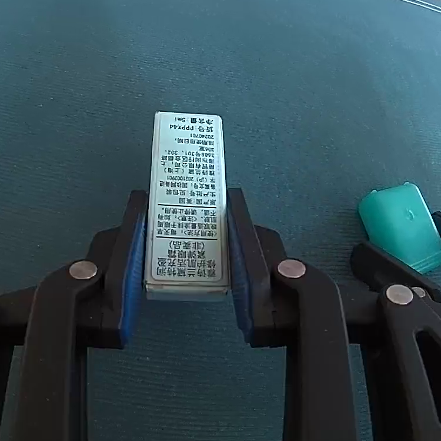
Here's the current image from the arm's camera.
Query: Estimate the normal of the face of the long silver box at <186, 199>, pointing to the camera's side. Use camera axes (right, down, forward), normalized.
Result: x=0.16, y=-0.35, z=-0.92
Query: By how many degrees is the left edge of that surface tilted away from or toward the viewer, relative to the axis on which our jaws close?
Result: Toward by 3 degrees
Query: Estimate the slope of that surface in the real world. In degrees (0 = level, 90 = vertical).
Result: 7 degrees
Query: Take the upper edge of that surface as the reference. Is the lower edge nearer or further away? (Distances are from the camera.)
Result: Nearer
